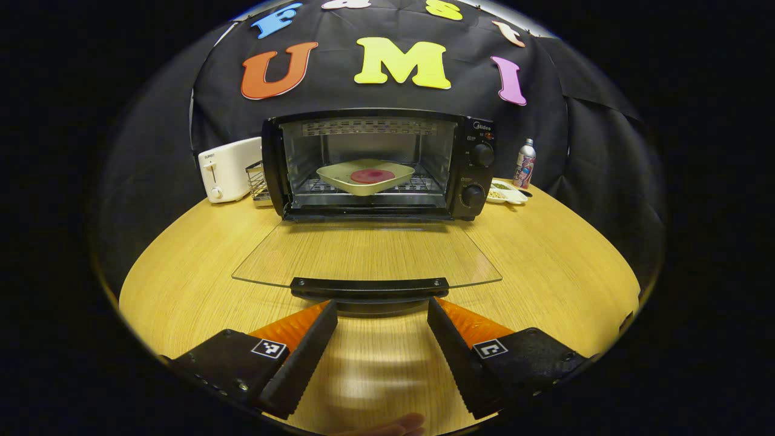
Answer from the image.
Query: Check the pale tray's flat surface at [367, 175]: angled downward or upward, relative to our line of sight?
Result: Upward
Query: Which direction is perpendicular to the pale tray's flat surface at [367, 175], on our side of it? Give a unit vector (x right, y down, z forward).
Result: [0.05, -0.77, -0.64]
